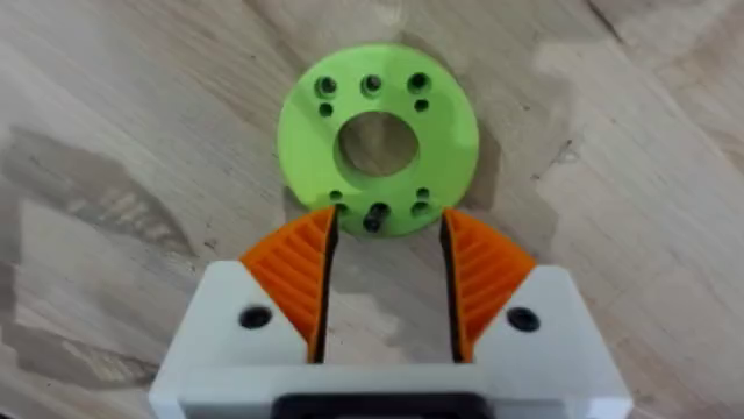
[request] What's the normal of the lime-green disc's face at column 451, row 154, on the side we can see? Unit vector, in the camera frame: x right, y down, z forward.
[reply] [-0.06, 0.46, -0.89]
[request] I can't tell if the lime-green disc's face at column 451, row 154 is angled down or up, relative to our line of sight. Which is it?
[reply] down
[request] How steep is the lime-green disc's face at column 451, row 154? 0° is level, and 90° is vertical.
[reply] 1 deg
